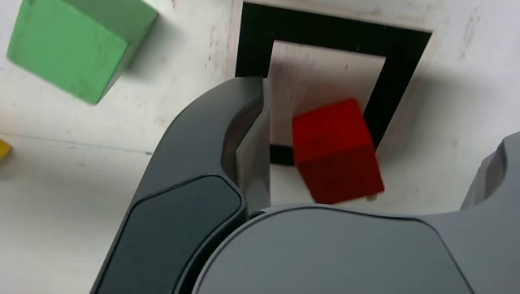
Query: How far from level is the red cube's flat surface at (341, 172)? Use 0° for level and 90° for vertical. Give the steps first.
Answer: Normal (right, down, forward): (-0.02, 0.63, -0.78)
Up: (-0.02, 0.67, -0.74)
Result: 3°.
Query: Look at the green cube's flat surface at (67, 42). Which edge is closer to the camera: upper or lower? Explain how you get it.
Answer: Normal (right, down, forward): (0.00, 0.65, -0.76)
Result: The upper edge.
